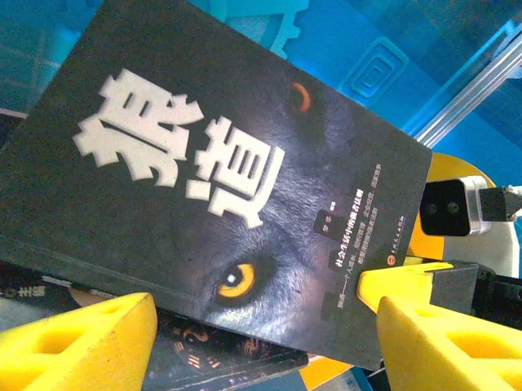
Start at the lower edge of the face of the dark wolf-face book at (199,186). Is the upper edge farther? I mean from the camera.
yep

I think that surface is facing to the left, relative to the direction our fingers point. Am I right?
nope

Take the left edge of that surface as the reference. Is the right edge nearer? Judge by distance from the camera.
nope

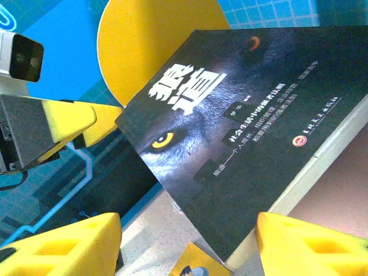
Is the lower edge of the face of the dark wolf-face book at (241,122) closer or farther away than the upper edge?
closer

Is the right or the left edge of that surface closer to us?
the right edge

